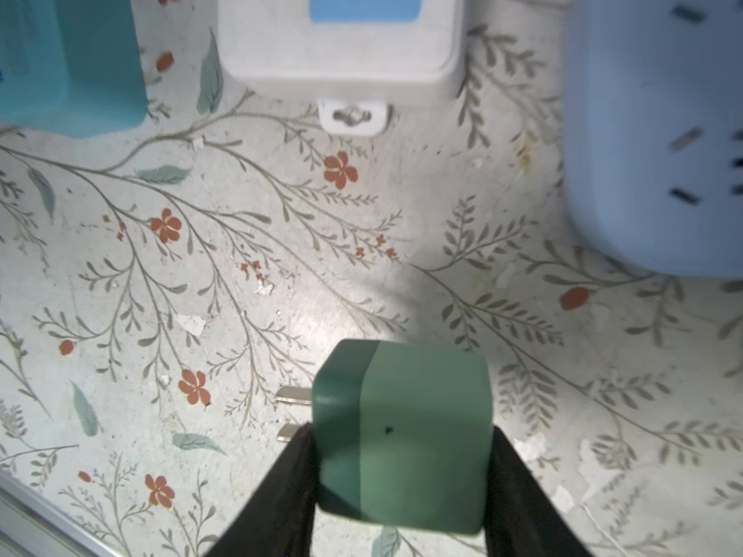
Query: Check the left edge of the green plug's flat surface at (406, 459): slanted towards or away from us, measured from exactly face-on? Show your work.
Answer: Normal (right, down, forward): (-0.21, 0.29, -0.93)
Result: away
